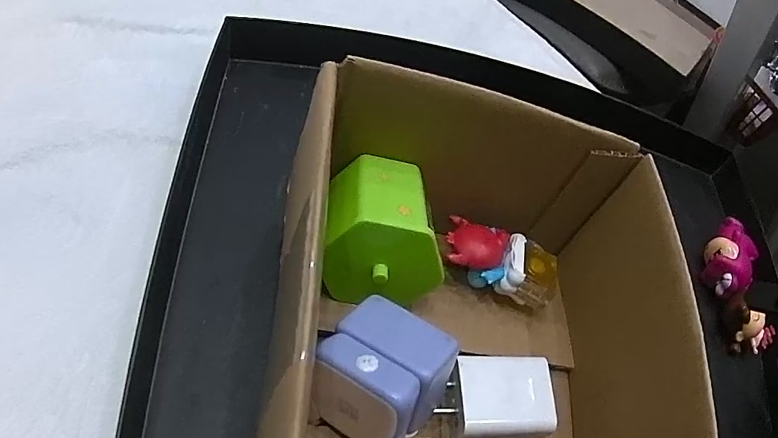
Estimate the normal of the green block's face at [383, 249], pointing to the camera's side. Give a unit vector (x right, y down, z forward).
(0.03, 0.58, -0.81)

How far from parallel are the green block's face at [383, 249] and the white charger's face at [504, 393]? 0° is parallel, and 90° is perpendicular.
71 deg.

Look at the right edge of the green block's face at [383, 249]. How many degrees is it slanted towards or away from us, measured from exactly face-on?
Away by 1 deg.

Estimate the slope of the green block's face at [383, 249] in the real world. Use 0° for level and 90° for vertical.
75 deg.

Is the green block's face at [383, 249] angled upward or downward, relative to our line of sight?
Down.

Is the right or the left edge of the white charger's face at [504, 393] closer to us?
Left.

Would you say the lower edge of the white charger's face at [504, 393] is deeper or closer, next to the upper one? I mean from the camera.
Closer.

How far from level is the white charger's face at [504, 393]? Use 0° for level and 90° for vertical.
6 deg.

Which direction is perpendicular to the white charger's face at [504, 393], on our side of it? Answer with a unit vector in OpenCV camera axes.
(0.16, -0.58, -0.80)

